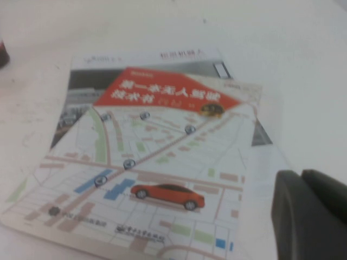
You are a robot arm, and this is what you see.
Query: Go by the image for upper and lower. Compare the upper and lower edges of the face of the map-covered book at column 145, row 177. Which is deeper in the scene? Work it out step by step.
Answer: Normal (right, down, forward): (-0.01, -0.78, -0.63)
Result: the upper edge
